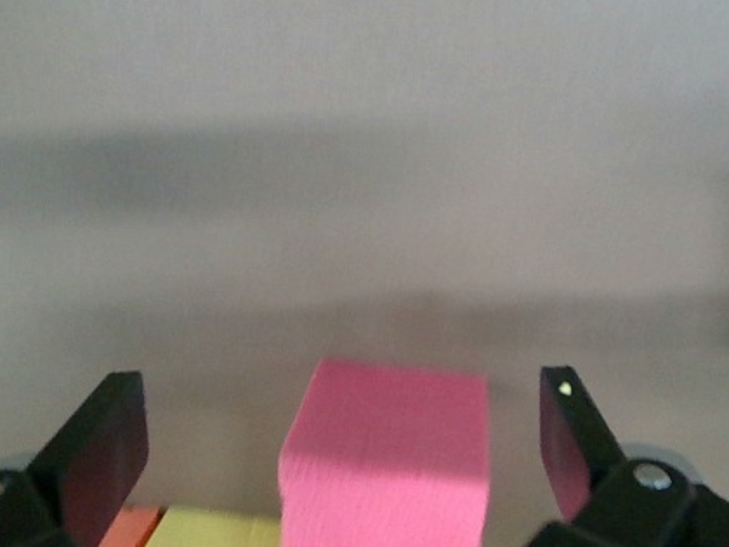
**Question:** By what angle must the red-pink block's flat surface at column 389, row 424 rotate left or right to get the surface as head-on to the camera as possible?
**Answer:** turn it 6° left

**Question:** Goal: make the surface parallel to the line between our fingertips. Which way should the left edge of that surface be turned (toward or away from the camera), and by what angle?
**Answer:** turn it 4° away from the camera

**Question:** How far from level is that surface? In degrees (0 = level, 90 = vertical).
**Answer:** 89°

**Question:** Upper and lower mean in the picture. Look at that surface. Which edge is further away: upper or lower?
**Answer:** upper

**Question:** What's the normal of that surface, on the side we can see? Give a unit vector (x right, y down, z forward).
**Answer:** [0.04, -0.93, -0.36]

